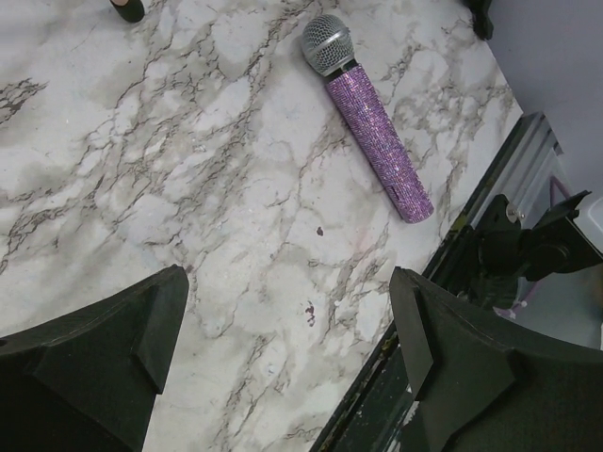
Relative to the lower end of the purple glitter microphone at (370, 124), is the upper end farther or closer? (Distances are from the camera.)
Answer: Closer.
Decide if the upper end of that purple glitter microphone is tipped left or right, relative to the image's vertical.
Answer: Left.
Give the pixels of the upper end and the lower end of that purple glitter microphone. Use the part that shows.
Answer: (312, 20) and (422, 220)
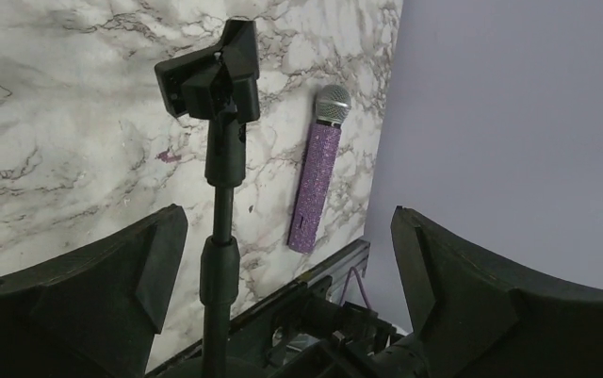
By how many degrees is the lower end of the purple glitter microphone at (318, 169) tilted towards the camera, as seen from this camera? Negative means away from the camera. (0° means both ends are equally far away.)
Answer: -7
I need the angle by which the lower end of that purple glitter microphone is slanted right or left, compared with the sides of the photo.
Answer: 12° left.
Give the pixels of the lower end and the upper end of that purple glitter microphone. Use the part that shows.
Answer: (300, 252) and (335, 85)
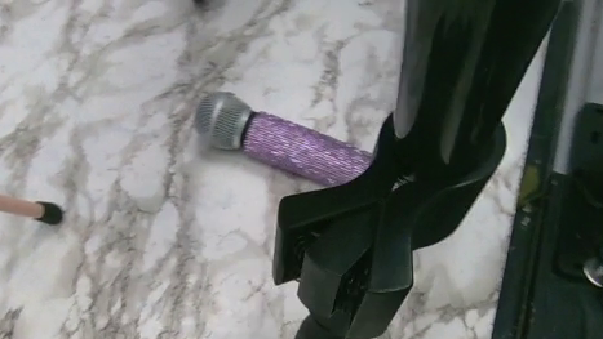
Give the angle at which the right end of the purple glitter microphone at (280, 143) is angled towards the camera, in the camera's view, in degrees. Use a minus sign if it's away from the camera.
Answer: 7
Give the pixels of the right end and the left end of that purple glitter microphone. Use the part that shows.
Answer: (363, 176) and (196, 111)
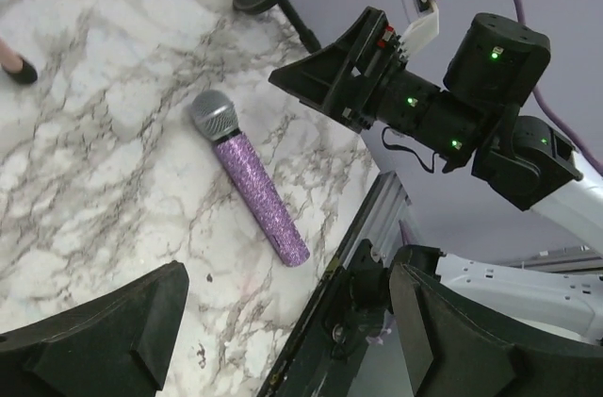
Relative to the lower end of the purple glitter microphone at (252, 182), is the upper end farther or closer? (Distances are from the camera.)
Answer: Closer.
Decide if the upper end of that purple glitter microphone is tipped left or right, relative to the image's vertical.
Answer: Left.
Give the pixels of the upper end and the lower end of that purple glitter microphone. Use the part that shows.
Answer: (199, 94) and (301, 263)
